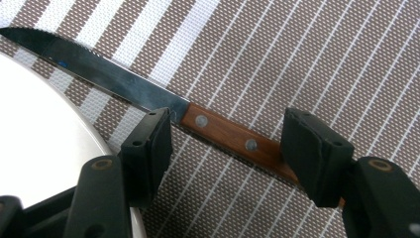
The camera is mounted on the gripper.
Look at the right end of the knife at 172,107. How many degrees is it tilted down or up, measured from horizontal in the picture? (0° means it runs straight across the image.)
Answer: 27 degrees down
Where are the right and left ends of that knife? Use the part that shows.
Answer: 302,172 and 4,22
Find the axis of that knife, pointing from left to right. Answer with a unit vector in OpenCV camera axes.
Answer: (0.89, 0.44, -0.06)
